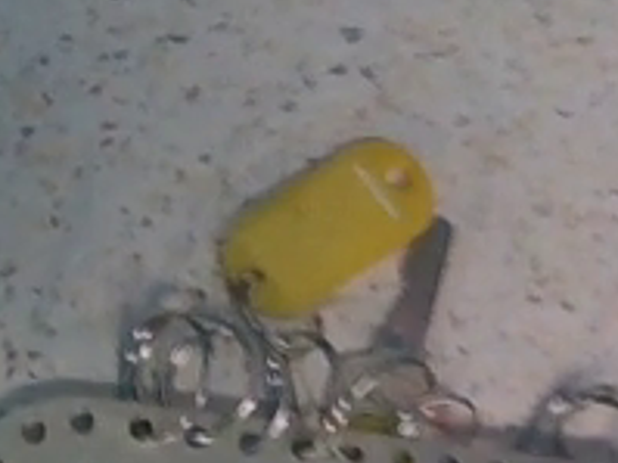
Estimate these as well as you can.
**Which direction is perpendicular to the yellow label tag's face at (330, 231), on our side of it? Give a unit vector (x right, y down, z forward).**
(0.34, -0.34, -0.87)

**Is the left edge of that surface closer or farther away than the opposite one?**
closer

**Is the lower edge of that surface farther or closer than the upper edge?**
closer

